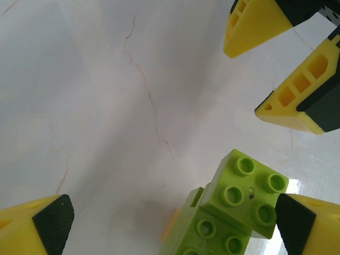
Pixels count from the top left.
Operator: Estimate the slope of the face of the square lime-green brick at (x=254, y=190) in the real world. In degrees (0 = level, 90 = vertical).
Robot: 3 degrees
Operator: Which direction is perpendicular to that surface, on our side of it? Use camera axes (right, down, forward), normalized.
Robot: (0.05, -0.38, -0.92)
